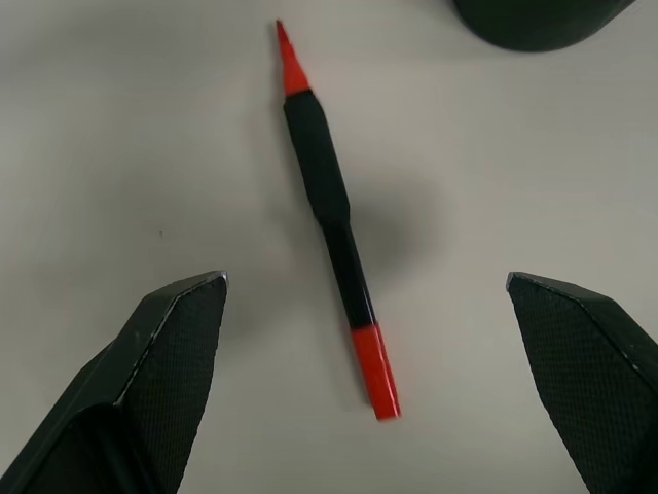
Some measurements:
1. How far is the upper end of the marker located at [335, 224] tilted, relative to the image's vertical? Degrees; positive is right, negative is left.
-16
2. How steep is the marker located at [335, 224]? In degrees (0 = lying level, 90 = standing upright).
3°
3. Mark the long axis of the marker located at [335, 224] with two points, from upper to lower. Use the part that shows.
[276, 21] and [391, 419]
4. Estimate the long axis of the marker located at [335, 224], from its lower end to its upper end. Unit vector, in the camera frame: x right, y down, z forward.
x=-0.28, y=-0.96, z=-0.03
